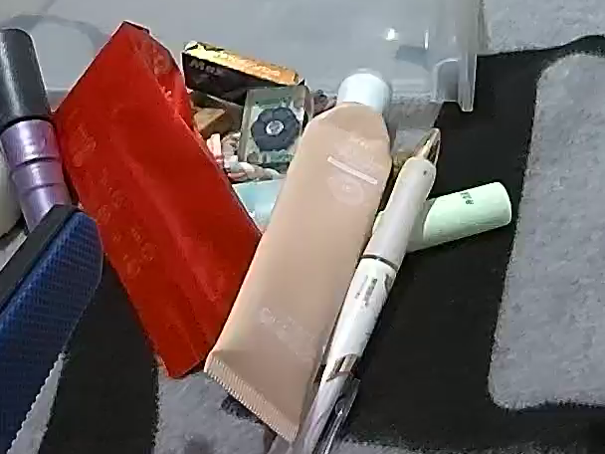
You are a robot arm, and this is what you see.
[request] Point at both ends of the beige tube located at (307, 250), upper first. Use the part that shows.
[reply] (375, 74) and (238, 422)
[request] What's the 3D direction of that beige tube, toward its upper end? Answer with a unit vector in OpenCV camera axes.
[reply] x=0.28, y=-0.69, z=0.67
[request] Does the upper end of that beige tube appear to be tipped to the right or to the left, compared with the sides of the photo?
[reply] Right.
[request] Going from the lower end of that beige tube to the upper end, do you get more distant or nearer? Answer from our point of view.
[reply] More distant.
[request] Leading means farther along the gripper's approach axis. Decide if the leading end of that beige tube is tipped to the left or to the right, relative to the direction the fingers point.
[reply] Right.
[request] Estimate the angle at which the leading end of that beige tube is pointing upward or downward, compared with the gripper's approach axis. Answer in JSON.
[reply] {"direction": "up", "degrees": 13}
